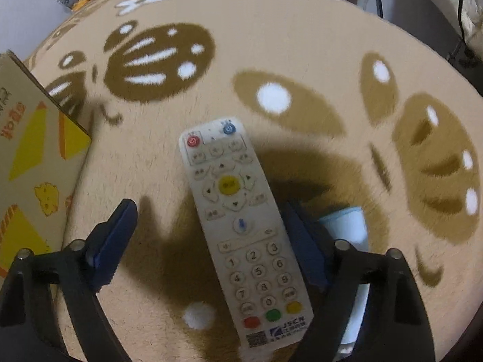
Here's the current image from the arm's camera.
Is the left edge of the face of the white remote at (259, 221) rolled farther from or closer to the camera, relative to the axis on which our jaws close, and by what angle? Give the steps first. Normal (right, down, forward): x=-0.01, y=-0.26, z=-0.97
Line between the fingertips: x=0.99, y=-0.01, z=0.16
Result: Farther from the camera by 9°
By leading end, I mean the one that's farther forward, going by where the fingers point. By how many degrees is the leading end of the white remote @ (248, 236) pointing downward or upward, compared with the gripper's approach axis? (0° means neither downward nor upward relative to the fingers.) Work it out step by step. Ends: upper (210, 121); lower (282, 347)
Axis, lower to upper (right, down, forward): x=-0.32, y=-0.91, z=0.25
Fingers: x=-0.15, y=-0.41, z=0.90
Result: Upward by 48°
